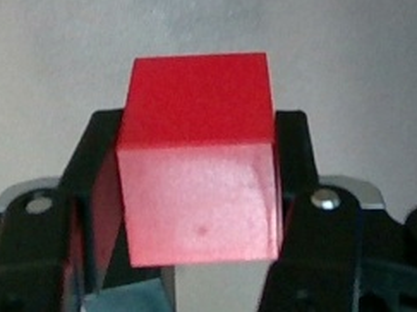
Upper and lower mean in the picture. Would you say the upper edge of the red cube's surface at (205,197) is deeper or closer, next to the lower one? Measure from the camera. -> closer
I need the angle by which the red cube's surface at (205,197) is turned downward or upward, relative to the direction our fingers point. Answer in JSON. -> {"direction": "down", "degrees": 7}
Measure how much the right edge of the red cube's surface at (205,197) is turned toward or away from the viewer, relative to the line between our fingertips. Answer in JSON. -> {"direction": "toward", "degrees": 2}
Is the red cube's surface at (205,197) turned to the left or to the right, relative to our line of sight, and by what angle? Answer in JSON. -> {"direction": "left", "degrees": 5}
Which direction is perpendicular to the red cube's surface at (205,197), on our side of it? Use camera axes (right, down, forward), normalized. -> [-0.07, 0.57, -0.82]
